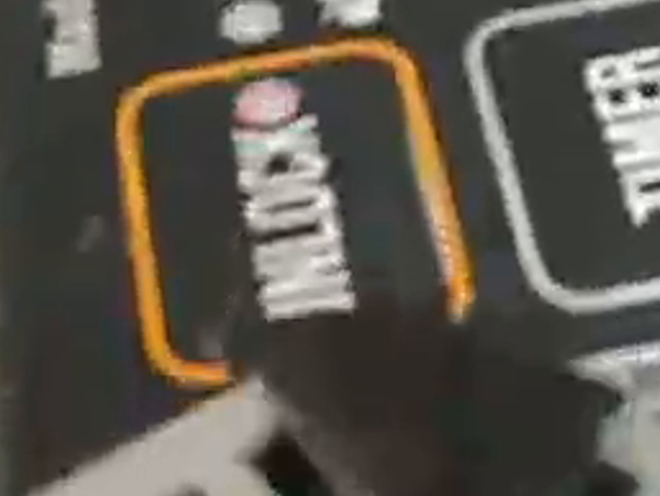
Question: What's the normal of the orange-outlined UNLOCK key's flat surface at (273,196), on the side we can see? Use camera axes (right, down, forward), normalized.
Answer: (-0.10, -0.62, -0.78)

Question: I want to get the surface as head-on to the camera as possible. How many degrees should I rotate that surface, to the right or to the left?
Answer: Turn it right by 8°.

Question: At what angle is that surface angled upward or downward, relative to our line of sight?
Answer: Up by 39°.

